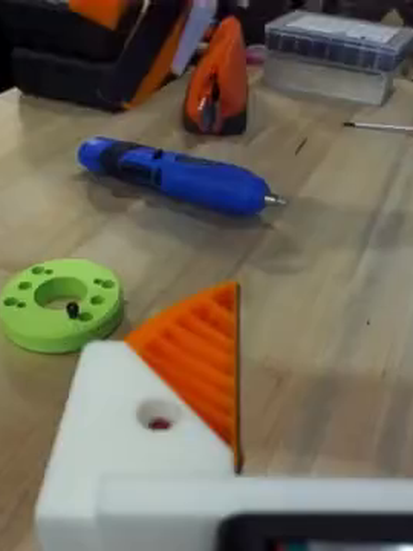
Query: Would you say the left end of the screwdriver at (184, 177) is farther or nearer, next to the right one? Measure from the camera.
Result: farther
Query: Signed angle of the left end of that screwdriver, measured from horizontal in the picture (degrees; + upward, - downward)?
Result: 15
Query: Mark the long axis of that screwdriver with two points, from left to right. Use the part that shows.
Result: (78, 149) and (285, 204)
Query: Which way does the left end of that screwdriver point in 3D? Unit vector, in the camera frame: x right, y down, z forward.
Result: x=-0.88, y=-0.29, z=0.37
